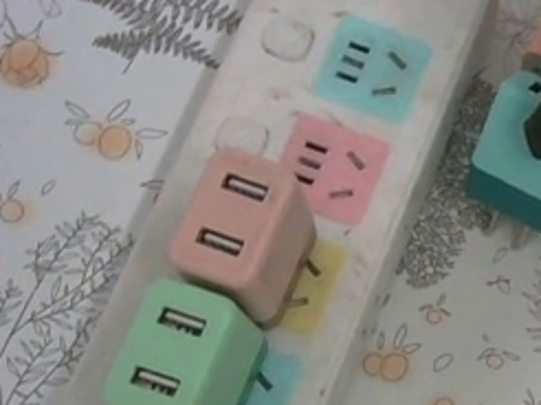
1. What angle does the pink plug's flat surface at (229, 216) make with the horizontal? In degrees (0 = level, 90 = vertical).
2°.
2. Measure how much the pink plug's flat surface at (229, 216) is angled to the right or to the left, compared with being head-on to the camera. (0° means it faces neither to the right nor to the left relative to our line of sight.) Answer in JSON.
{"direction": "left", "degrees": 12}
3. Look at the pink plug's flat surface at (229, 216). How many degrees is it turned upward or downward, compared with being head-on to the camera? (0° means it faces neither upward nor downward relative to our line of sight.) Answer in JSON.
{"direction": "up", "degrees": 23}
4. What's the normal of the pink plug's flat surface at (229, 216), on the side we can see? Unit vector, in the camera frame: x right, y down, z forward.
(-0.16, -0.40, -0.90)
